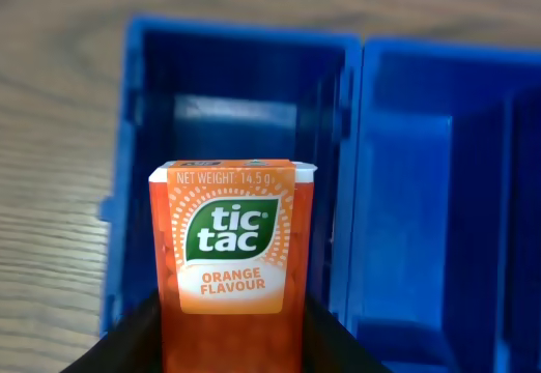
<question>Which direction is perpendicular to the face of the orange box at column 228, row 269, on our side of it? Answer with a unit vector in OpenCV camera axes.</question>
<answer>[0.10, 0.12, -0.99]</answer>
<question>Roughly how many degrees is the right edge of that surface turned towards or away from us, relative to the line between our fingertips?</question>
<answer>Away from us by 2°</answer>
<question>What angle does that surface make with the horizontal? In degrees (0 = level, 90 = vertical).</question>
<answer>11°</answer>
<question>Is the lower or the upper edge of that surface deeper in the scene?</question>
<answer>The lower edge</answer>
